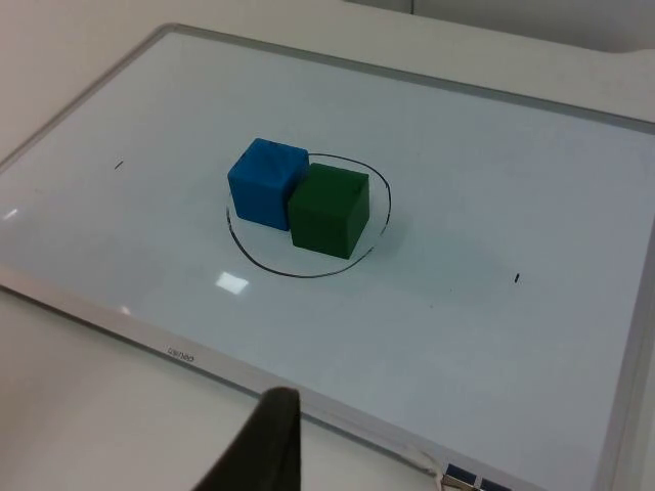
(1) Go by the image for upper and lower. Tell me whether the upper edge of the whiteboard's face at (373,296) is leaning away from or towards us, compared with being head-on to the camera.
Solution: Away.
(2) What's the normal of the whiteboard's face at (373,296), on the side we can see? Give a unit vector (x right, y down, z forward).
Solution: [-0.07, -0.68, -0.73]
